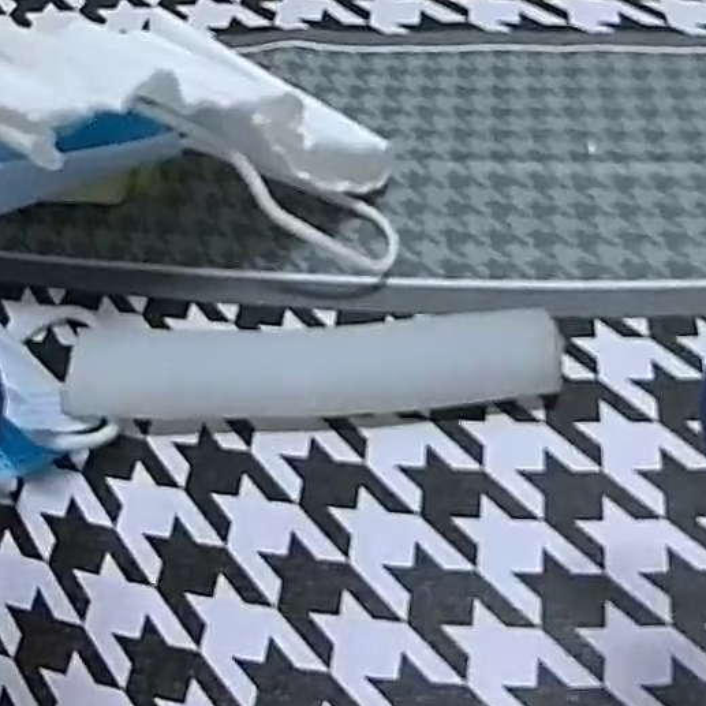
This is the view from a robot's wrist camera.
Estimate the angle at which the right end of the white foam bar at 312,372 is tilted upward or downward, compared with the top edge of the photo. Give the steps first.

Ends: right 562,350; left 62,377
Result: upward by 3°

